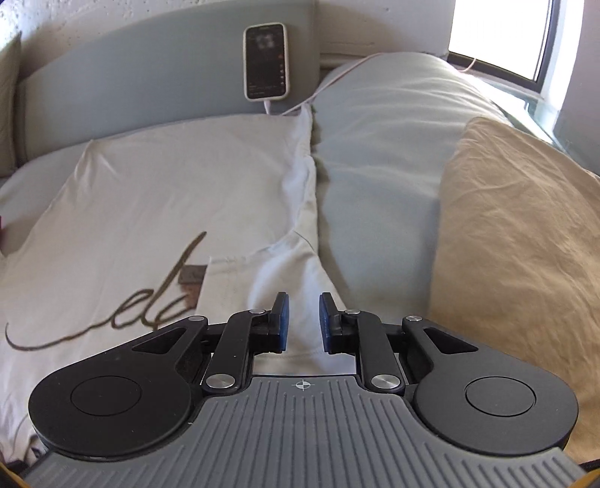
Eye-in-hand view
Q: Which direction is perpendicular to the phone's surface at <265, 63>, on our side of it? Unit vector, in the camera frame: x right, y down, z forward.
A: [-0.07, 0.33, -0.94]
